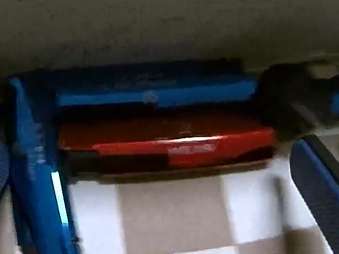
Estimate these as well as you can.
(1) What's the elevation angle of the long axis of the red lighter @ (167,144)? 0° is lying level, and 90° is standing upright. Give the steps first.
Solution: Ends: right (275,131); left (59,149)
Axis, left to right (right, down, forward): [0.98, -0.08, 0.16]
Up: [0.18, -0.31, -0.93]
Result: 3 degrees
